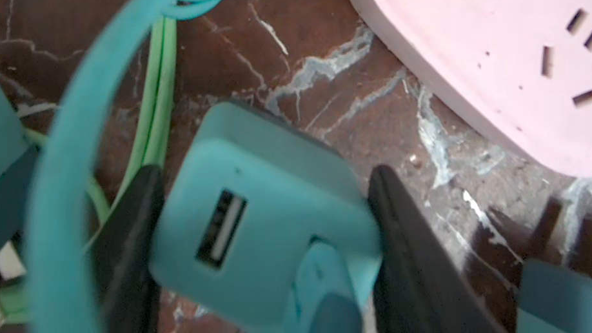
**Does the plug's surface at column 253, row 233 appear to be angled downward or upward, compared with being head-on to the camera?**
Down.

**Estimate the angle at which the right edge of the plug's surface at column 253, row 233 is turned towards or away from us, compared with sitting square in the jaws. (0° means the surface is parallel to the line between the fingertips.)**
0 degrees.

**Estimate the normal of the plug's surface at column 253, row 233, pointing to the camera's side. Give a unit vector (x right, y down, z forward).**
[0.07, 0.25, -0.97]

